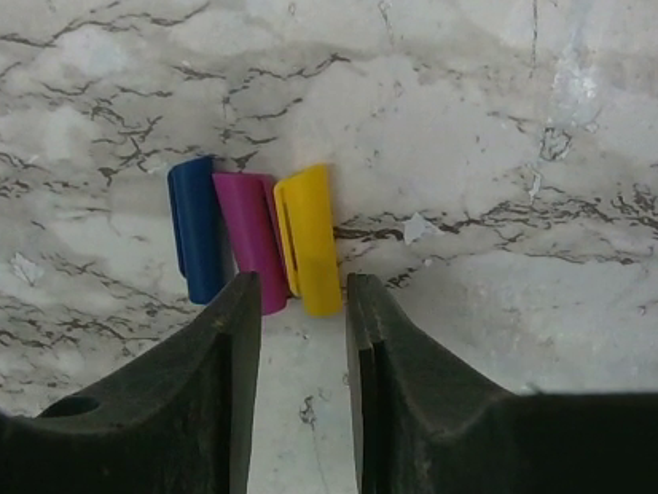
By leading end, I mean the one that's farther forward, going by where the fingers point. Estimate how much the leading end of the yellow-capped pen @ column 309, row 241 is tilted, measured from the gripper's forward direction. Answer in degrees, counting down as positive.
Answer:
-52
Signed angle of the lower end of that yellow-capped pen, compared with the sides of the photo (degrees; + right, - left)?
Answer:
6
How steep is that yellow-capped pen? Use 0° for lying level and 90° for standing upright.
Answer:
3 degrees
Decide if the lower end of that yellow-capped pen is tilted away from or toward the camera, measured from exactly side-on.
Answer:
away
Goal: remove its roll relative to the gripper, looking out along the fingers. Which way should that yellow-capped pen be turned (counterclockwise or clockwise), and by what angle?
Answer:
turn it clockwise by 6 degrees
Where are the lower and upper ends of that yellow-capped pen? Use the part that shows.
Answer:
column 316, row 317 and column 301, row 166
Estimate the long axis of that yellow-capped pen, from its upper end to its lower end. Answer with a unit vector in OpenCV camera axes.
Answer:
x=0.09, y=0.96, z=0.28
